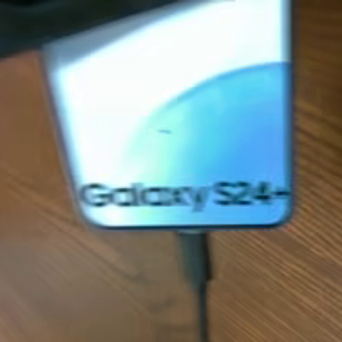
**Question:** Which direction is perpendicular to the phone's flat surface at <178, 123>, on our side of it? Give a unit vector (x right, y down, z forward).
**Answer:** (-0.16, 0.36, -0.92)

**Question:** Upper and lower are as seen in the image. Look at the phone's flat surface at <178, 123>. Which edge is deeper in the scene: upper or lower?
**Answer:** Lower.

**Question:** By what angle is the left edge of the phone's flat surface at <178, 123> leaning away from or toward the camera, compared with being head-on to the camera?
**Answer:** Away by 9°.

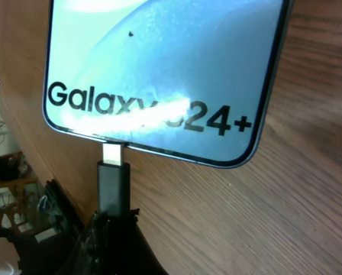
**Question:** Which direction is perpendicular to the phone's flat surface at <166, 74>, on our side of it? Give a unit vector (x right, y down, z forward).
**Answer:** (-0.18, 0.13, -0.98)

